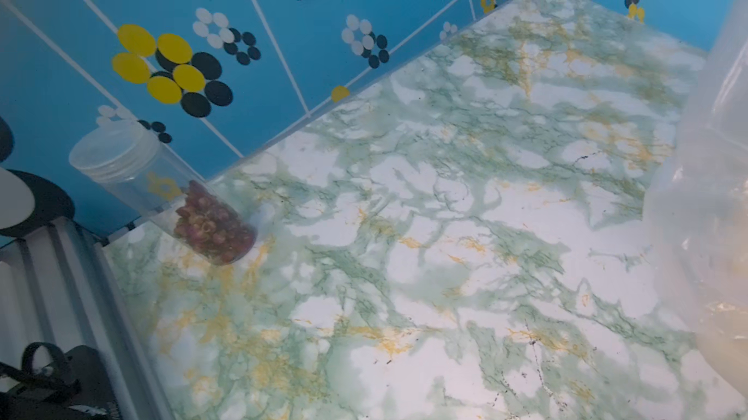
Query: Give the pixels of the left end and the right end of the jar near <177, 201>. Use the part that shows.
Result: <93, 130> and <241, 257>
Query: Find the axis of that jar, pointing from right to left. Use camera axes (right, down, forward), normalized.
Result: x=-0.34, y=-0.65, z=-0.68
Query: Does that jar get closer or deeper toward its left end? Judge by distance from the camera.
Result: Closer
